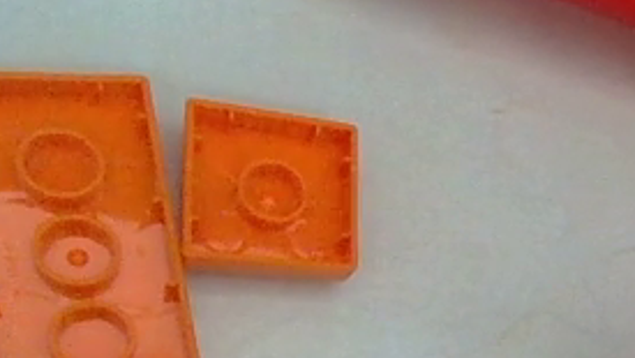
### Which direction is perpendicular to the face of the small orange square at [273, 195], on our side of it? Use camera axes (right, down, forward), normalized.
[0.16, -0.29, -0.94]

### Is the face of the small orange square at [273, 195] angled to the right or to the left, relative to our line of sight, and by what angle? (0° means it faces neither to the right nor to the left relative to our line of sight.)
7 degrees right

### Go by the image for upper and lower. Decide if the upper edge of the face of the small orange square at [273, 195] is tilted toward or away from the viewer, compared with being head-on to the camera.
away

